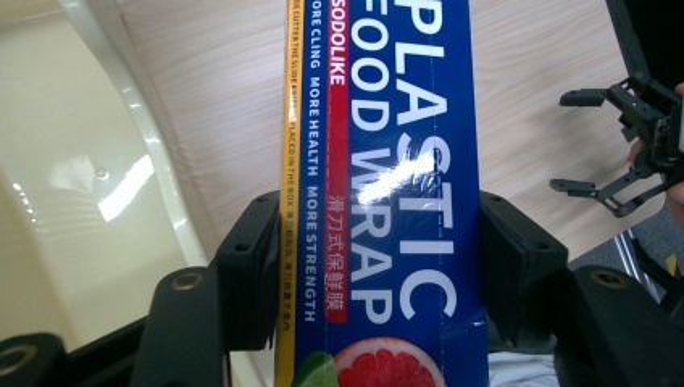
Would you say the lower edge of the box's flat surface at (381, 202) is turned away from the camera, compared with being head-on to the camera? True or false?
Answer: False.
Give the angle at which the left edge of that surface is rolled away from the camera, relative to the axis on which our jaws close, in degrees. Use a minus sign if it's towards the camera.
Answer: -6
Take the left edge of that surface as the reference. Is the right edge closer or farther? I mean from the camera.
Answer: Farther.
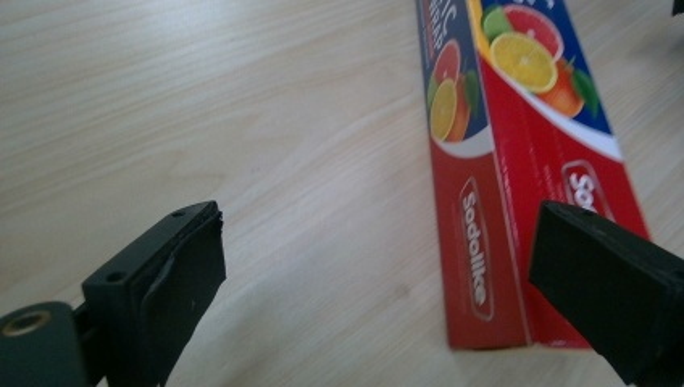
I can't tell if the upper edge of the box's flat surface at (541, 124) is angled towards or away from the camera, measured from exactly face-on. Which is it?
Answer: Away from the camera.
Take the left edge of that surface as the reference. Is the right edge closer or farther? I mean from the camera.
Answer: Farther.
